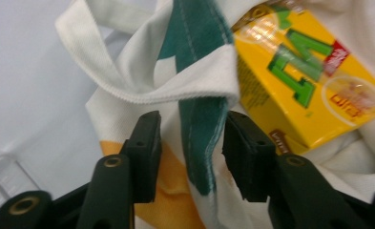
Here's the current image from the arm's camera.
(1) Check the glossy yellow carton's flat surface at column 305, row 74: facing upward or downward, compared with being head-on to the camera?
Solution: upward
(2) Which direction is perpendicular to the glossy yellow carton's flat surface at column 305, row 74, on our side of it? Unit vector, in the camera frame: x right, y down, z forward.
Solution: [0.04, -0.35, -0.94]
